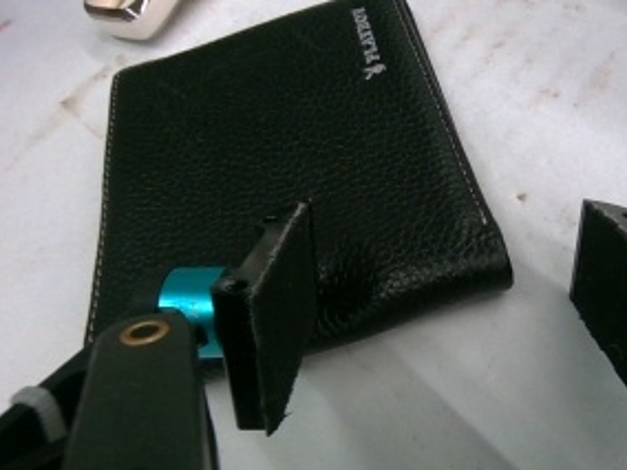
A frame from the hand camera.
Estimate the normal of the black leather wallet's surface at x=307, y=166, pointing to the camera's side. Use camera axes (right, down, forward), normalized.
(-0.38, -0.51, -0.77)
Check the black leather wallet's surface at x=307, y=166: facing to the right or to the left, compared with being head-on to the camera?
to the left
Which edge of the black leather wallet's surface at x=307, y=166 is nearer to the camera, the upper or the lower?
the lower edge
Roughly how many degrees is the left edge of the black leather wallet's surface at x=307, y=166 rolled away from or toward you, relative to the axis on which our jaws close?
away from me by 13 deg
